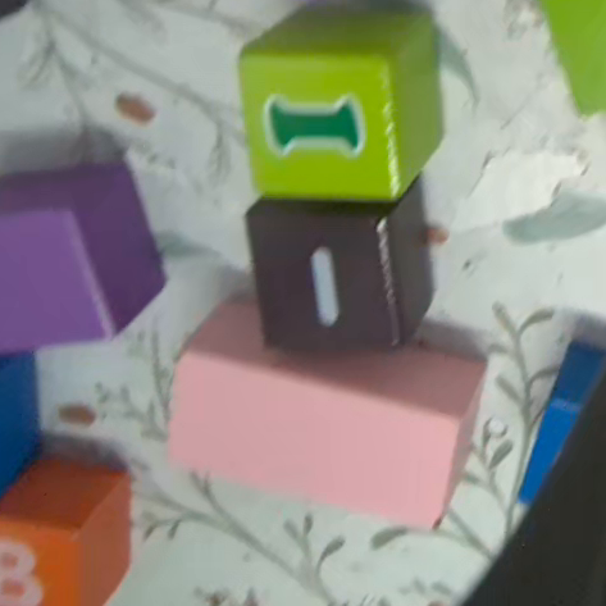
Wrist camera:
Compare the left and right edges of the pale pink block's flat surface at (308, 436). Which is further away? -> Left
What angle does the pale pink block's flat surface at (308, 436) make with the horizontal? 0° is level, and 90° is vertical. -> 2 deg
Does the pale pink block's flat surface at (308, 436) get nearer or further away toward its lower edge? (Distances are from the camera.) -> Further away
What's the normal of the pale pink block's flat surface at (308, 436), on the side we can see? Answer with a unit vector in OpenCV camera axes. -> x=-0.49, y=0.56, z=-0.67
